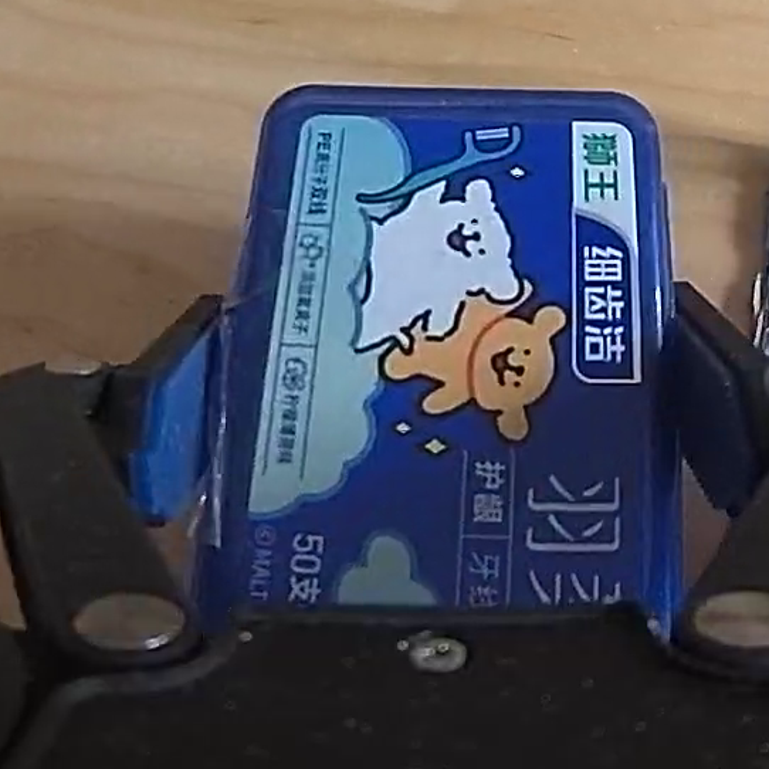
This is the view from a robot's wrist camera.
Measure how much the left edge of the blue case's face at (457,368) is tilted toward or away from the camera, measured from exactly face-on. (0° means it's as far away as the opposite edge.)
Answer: 0 degrees
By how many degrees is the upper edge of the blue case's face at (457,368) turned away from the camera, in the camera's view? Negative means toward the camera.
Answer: 20
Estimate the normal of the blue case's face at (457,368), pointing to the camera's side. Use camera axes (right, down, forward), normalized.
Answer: x=-0.07, y=-0.33, z=-0.94
